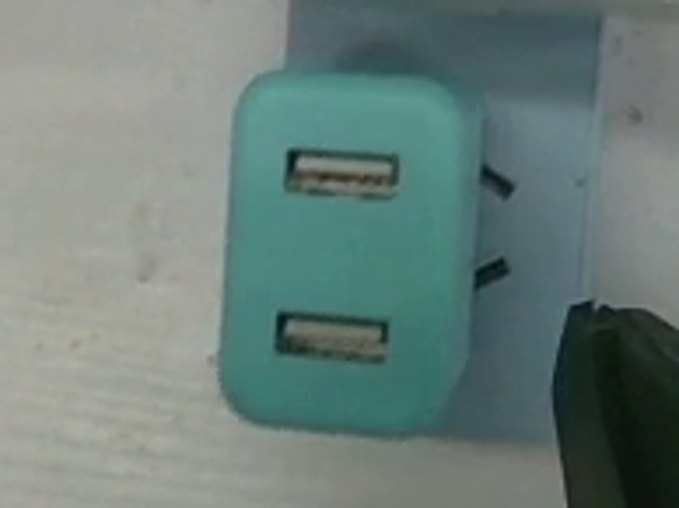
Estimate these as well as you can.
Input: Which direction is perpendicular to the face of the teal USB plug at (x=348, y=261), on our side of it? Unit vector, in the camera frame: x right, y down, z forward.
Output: [-0.13, 0.11, -0.98]
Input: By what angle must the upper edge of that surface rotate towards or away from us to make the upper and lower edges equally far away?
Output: Turn it 7 degrees away from us.
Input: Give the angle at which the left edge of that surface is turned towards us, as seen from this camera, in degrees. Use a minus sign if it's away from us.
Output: -7
